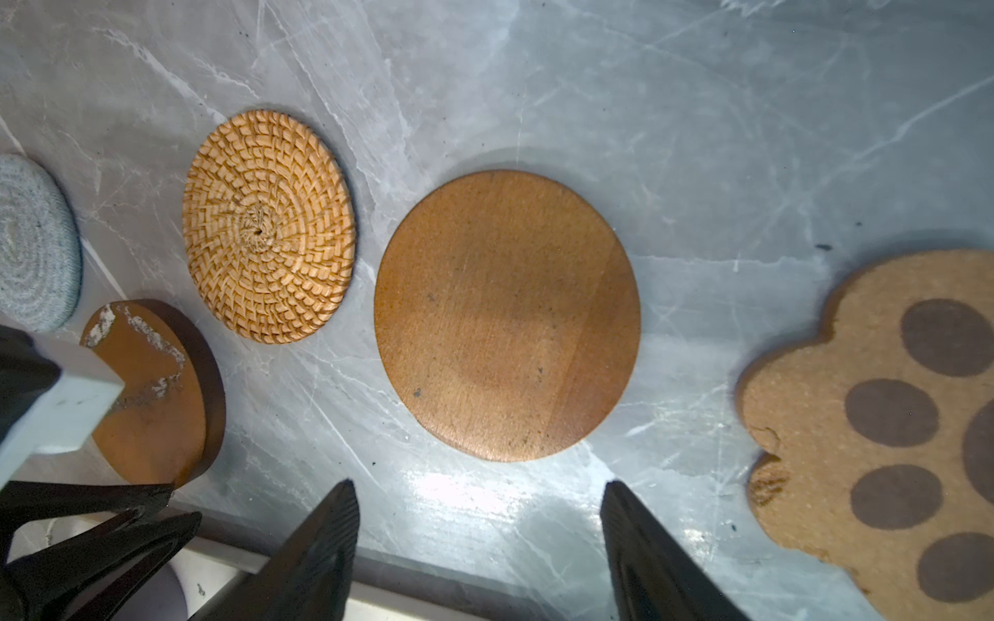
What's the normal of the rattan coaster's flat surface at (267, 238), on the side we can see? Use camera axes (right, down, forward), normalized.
x=-0.25, y=0.14, z=-0.96
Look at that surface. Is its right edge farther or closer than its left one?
Closer
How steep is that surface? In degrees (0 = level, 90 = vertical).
0 degrees
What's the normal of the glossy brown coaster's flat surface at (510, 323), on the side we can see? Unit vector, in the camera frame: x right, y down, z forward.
x=-0.24, y=0.15, z=-0.96
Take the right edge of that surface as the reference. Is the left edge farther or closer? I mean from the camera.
Farther
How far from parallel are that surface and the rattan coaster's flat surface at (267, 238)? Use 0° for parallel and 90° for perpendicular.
1 degree
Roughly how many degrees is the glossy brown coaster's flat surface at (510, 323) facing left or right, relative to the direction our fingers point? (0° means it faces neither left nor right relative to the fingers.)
Left by 16 degrees
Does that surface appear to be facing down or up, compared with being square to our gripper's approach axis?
Up
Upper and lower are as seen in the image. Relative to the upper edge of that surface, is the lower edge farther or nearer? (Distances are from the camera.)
Farther
